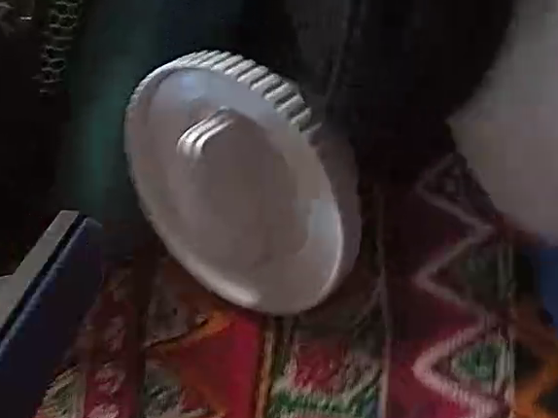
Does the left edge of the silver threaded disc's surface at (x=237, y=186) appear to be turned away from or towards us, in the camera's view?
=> away
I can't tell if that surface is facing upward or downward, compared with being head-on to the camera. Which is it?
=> down
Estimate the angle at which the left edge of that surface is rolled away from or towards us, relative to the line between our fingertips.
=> 28° away
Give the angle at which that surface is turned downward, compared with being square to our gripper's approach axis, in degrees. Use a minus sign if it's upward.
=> 4
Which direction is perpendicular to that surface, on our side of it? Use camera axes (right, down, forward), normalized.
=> (-0.51, 0.49, -0.71)
